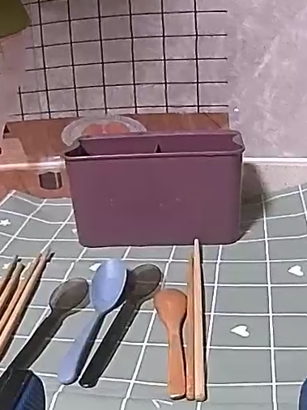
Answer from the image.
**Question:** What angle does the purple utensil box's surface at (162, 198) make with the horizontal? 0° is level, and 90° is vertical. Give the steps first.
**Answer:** Normal (right, down, forward): x=-0.09, y=0.38, z=-0.92
Up: x=-0.06, y=-0.94, z=-0.35
Result: 88 deg

